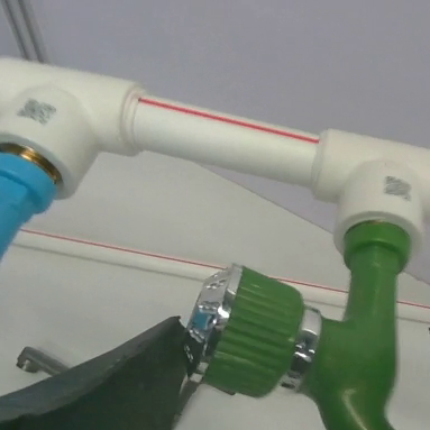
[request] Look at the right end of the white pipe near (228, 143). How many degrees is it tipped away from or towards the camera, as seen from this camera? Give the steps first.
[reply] Ends: right (314, 165); left (134, 120)
Axis, left to right (right, down, forward): [0.96, 0.22, -0.16]
Result: 10° towards
